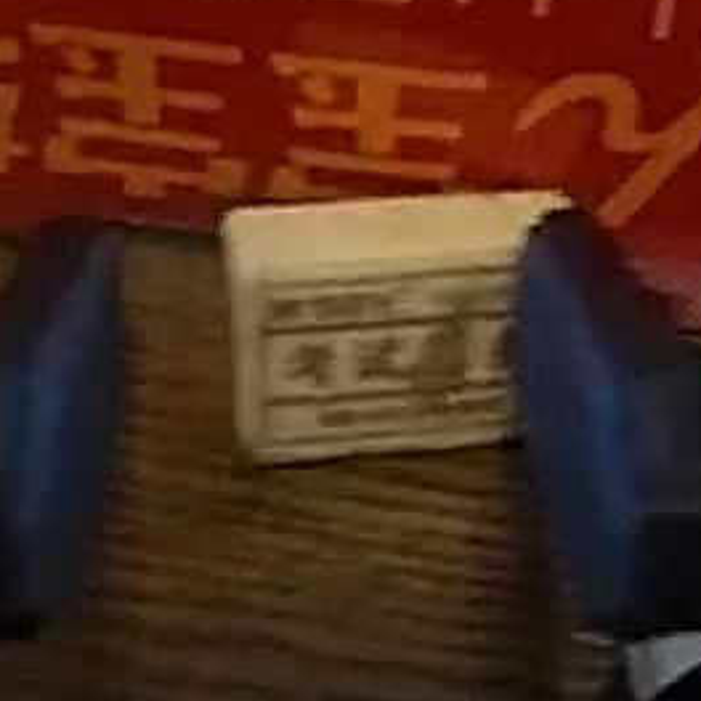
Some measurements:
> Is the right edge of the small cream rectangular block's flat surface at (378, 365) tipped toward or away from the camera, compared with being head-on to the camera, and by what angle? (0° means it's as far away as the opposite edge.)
7 degrees away from the camera
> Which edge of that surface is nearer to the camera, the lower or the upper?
the upper edge
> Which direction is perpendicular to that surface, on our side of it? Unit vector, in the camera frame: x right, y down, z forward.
x=0.08, y=0.66, z=-0.75
